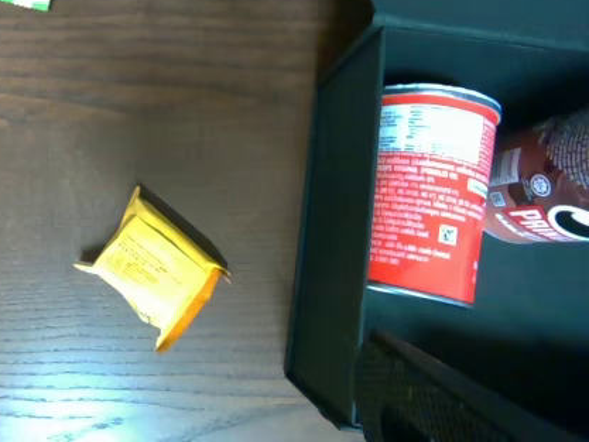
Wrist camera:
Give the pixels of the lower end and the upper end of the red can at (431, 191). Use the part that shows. (424, 298) and (438, 83)
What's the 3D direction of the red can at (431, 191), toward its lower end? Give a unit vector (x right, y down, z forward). x=-0.12, y=0.98, z=-0.13
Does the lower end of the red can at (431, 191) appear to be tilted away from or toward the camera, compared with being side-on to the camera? Toward.
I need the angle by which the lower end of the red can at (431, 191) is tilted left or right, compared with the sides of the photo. 4° left.
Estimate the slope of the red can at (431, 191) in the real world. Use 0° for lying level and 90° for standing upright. 2°.
